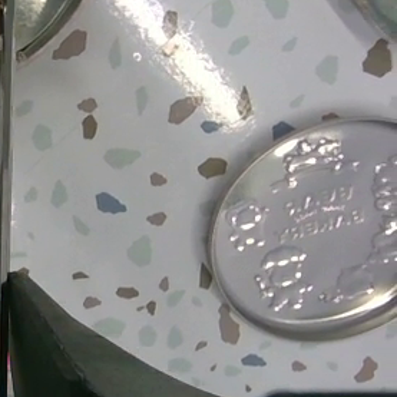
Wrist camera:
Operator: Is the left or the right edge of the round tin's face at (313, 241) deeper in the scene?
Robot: Right.
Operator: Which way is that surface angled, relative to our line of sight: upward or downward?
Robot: Down.
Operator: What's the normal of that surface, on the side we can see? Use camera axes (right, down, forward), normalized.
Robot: [0.32, 0.32, -0.89]
